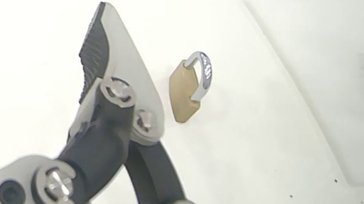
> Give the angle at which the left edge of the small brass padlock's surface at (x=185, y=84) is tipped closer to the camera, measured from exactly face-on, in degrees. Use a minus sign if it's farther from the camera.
-64
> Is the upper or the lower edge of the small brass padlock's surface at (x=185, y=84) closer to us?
lower
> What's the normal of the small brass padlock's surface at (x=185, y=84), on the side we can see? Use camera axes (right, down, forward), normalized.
[-0.90, -0.09, -0.43]
